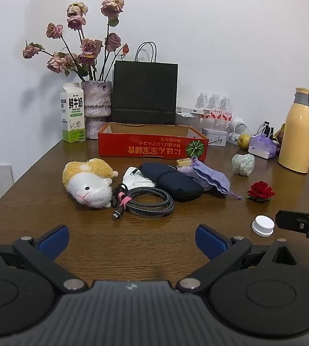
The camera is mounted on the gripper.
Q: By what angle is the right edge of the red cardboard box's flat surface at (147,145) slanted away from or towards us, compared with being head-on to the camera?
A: 3 degrees away
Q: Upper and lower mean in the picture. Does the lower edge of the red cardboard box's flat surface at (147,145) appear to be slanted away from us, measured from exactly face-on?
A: yes
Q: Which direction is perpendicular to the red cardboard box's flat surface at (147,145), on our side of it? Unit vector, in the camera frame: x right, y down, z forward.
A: [0.08, 0.42, -0.90]
